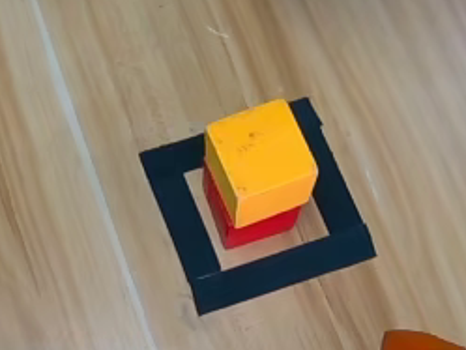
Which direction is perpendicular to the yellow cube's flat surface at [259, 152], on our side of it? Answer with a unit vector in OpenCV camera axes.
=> x=0.04, y=-0.42, z=-0.91
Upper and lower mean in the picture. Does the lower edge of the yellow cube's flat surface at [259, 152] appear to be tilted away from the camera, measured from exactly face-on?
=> no
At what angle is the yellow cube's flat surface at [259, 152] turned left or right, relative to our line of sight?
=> 5° right
